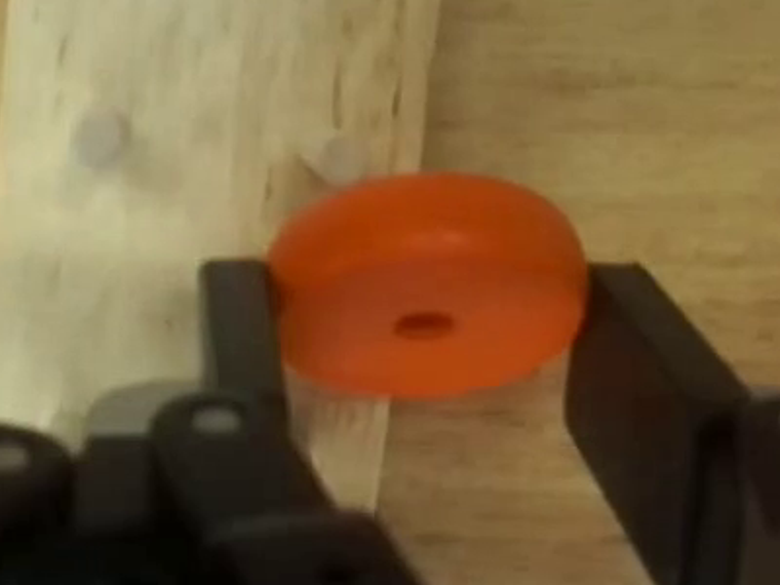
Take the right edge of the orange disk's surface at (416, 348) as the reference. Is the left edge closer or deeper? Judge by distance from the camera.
closer
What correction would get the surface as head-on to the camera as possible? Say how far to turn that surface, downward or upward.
turn it upward by 53 degrees
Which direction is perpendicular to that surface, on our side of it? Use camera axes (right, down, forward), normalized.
x=0.11, y=0.77, z=-0.63
